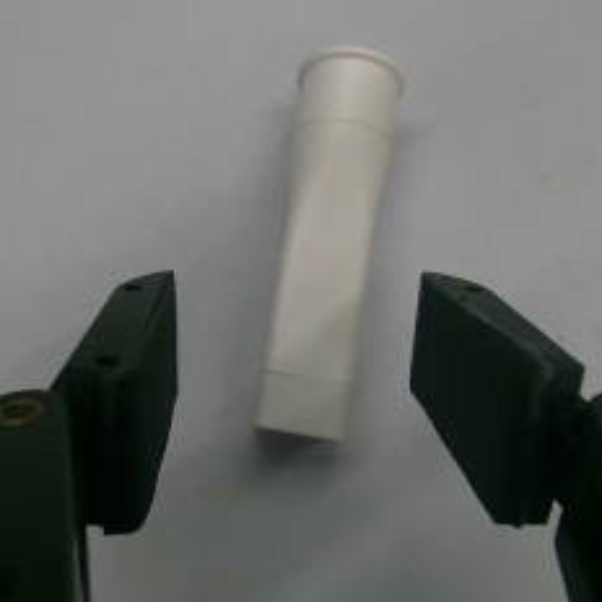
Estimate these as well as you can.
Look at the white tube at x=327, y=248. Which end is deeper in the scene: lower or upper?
the upper end
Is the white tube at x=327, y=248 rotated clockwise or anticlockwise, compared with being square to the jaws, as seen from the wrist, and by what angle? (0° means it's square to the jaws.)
9° clockwise
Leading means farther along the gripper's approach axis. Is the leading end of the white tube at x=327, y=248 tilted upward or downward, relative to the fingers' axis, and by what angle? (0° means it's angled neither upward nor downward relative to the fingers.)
64° upward
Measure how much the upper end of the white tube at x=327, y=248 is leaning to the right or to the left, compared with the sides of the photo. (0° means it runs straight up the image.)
7° to the right
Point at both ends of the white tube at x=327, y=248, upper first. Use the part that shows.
x=352, y=47 and x=304, y=435
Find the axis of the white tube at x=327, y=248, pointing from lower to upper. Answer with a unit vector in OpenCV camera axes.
(0.13, -0.98, 0.17)
